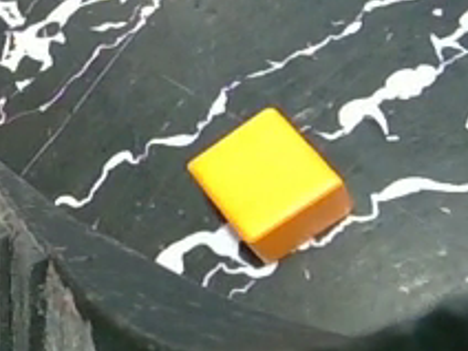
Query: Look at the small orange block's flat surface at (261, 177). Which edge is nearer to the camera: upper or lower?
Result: Lower.
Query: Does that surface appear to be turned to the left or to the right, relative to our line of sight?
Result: Left.
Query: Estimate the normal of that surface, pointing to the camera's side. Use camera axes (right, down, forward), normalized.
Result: x=-0.18, y=-0.27, z=-0.94
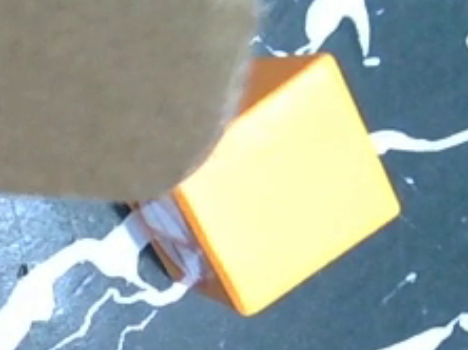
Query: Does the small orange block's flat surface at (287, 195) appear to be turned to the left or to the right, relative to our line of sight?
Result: Right.
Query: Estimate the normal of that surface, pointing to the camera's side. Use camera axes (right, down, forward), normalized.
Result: x=0.44, y=0.11, z=-0.89
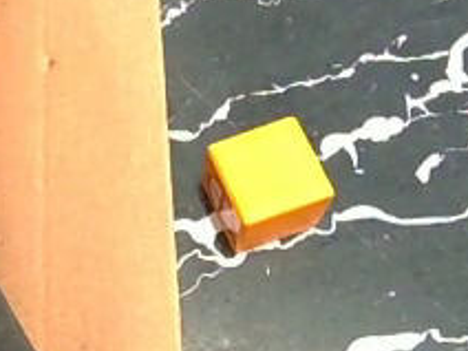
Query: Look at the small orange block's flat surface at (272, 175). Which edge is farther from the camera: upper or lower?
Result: Upper.
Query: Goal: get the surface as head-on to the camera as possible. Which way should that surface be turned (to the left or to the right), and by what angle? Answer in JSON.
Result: {"turn": "left", "degrees": 8}
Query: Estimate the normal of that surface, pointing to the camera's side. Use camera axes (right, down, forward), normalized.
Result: x=0.09, y=-0.37, z=-0.92
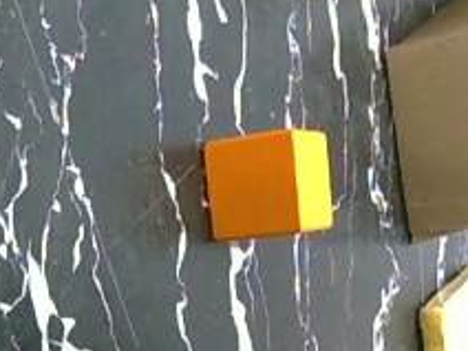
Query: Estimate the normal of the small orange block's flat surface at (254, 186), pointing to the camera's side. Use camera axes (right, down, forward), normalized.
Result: x=-0.41, y=0.02, z=-0.91
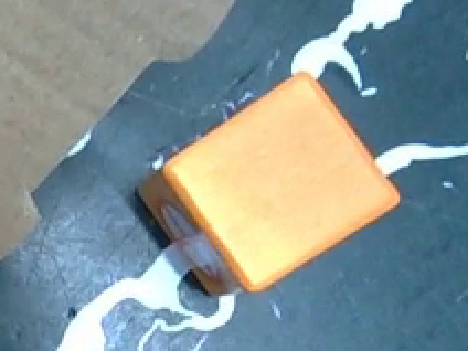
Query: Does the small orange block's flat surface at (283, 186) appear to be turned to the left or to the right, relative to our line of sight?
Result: Right.
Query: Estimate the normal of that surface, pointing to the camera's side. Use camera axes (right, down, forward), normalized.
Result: x=0.23, y=-0.14, z=-0.96
